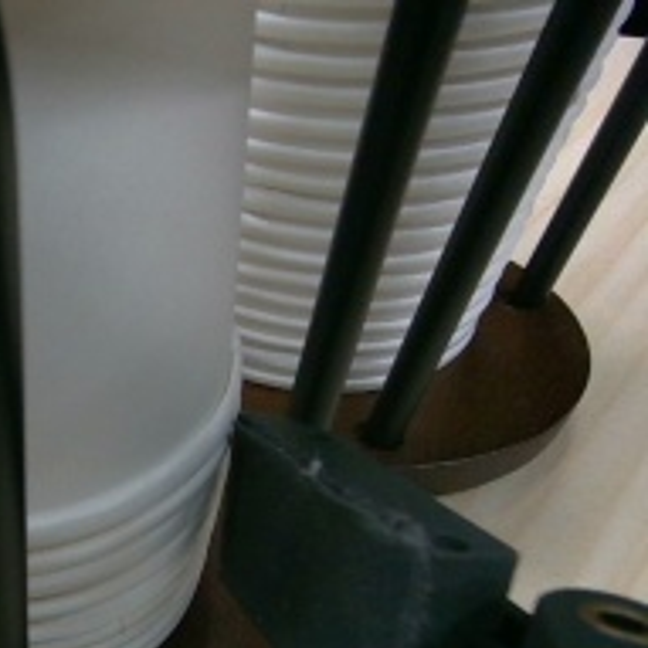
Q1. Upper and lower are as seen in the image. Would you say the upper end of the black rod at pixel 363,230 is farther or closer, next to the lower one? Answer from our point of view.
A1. Closer.

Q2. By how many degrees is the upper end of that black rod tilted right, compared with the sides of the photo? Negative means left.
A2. 16

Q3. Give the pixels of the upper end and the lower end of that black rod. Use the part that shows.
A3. 429,1 and 308,424

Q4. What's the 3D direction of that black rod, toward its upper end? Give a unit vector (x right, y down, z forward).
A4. [0.18, -0.82, -0.55]

